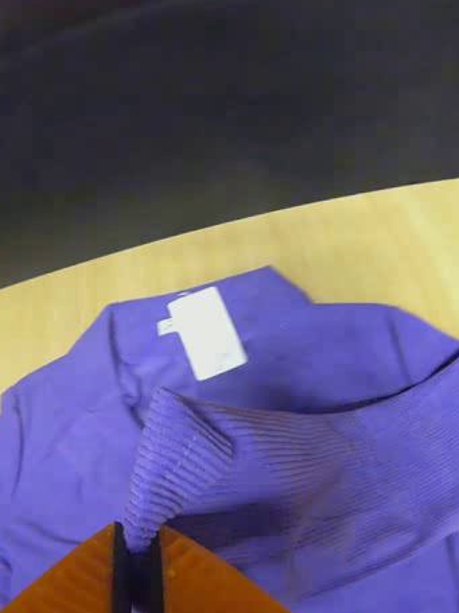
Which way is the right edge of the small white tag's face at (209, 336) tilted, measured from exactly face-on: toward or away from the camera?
toward

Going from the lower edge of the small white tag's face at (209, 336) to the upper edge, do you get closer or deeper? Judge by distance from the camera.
deeper

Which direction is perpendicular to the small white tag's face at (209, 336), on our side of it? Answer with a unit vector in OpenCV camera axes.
(-0.18, -0.42, -0.89)

